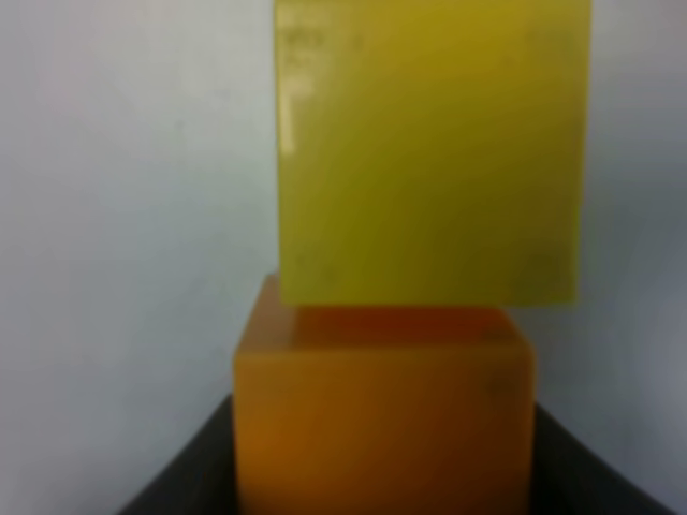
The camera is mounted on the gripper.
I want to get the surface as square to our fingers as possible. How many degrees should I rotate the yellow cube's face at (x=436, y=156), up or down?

turn it down by 12 deg

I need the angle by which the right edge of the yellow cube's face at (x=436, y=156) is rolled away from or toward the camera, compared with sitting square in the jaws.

away by 2 deg

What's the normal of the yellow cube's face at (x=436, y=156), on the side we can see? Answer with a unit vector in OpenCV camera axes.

[0.04, 0.17, -0.98]

